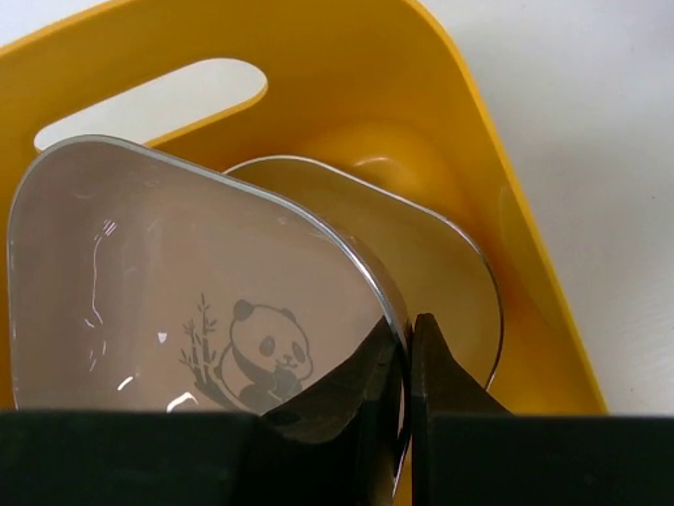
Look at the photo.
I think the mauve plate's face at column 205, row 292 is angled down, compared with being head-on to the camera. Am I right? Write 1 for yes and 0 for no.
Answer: 1
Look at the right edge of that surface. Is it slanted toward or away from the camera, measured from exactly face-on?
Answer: toward
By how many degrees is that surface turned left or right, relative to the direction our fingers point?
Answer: left by 15 deg
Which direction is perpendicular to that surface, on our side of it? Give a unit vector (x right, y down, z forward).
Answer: [-0.38, 0.16, -0.91]
